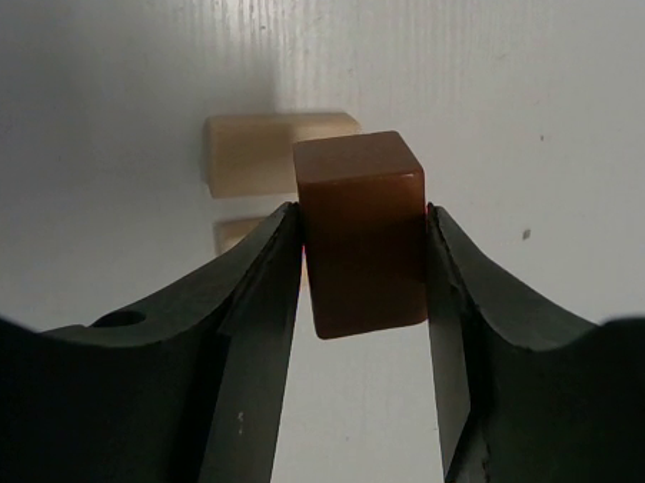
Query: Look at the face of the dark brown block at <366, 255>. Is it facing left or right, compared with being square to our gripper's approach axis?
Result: right
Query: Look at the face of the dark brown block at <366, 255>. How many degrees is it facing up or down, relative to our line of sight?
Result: 33° down
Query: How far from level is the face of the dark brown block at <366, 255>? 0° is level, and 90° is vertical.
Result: 13°
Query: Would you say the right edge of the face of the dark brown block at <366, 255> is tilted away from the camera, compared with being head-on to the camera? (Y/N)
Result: Y
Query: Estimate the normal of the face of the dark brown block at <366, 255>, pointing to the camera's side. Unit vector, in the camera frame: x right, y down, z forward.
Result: (0.08, 0.53, -0.85)
